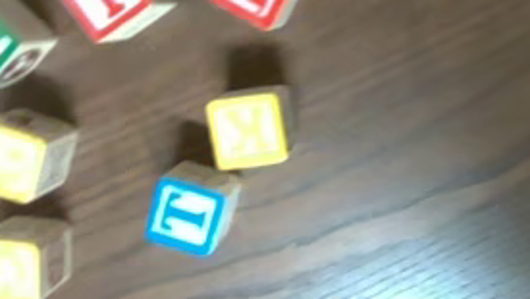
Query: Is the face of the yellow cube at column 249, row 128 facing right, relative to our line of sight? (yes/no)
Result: no
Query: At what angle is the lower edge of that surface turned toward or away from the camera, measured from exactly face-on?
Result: 11 degrees away
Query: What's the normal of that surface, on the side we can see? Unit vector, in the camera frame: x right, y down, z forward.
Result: [-0.22, 0.22, -0.95]
